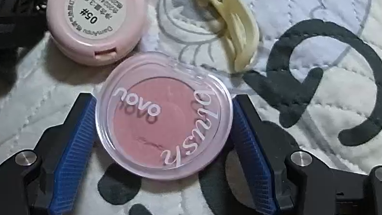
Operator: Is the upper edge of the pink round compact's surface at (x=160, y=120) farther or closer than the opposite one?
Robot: Farther.
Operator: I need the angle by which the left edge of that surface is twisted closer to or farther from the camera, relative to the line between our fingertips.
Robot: 10° farther.
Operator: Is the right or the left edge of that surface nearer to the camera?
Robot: Right.
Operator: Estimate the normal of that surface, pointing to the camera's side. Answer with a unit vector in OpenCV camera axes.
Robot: [-0.09, -0.27, -0.96]
